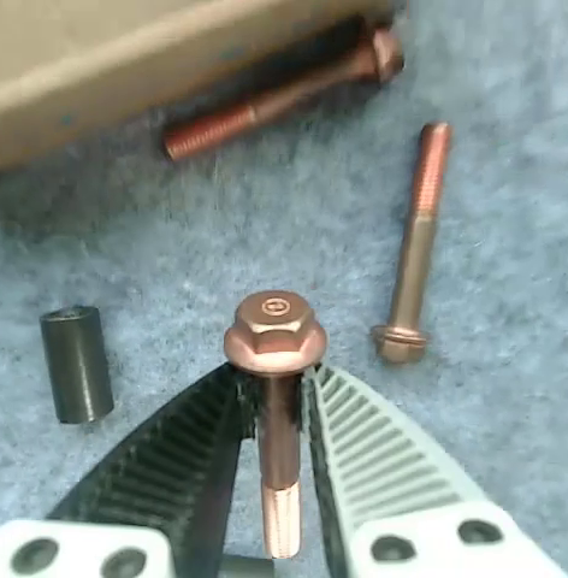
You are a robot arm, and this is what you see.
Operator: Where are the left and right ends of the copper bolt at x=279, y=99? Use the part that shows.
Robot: x=165, y=151 and x=400, y=43
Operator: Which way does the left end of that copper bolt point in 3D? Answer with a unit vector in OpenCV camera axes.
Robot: [-0.92, 0.37, 0.14]
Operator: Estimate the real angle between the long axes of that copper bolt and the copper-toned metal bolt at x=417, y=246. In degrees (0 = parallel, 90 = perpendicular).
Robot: 59 degrees
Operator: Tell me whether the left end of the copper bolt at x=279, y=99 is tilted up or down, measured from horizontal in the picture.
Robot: Down
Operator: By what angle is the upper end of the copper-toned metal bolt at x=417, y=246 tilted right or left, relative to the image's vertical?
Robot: 10 degrees right
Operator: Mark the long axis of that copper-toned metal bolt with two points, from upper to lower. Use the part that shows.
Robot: x=439, y=122 and x=397, y=363
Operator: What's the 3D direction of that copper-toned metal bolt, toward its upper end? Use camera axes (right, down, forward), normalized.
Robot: [0.15, -0.99, -0.07]
